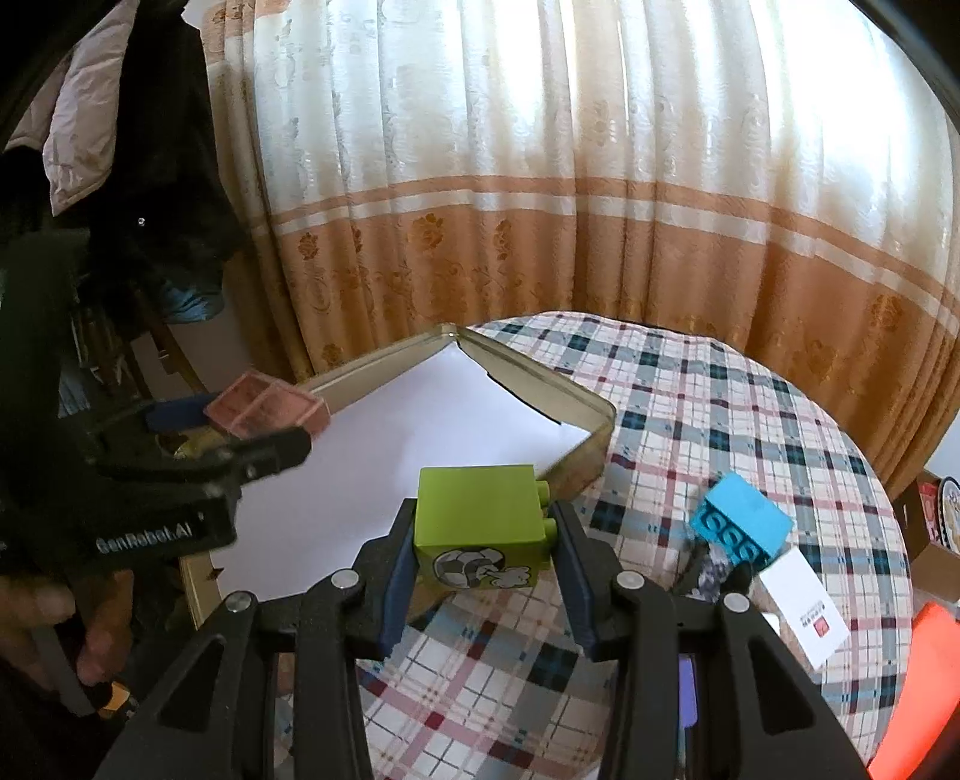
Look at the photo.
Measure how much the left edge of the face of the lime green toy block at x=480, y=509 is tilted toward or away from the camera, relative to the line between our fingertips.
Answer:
away from the camera by 2 degrees
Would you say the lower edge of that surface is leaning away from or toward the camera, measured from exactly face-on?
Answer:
toward the camera
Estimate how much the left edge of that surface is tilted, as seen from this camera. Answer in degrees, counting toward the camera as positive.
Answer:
-2
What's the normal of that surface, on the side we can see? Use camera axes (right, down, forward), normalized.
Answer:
(-0.03, -0.80, -0.60)
